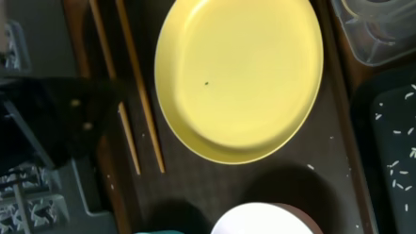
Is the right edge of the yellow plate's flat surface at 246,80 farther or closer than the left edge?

closer

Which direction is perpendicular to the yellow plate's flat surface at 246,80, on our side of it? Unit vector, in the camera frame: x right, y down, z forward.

x=-0.59, y=-0.02, z=-0.81

